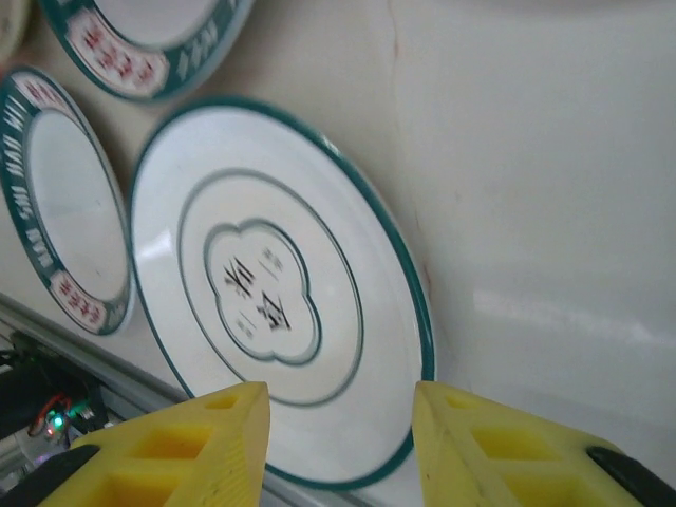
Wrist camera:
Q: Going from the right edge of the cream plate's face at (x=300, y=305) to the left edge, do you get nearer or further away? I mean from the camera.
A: further away
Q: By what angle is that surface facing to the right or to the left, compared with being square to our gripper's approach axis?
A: left by 35°
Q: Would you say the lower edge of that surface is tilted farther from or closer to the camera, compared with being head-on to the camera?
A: farther
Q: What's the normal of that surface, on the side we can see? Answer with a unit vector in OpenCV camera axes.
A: x=-0.57, y=0.26, z=-0.78
